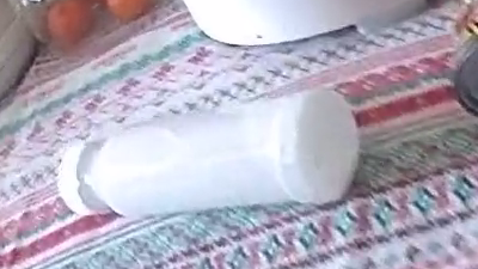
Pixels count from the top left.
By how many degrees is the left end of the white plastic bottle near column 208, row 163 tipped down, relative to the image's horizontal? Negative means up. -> 10
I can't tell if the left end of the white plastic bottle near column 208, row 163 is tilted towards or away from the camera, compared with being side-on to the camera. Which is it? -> away
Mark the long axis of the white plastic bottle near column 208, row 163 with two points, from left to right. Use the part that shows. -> column 58, row 193 and column 359, row 142
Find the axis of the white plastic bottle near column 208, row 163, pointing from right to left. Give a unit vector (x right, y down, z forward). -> [-0.79, 0.12, 0.60]
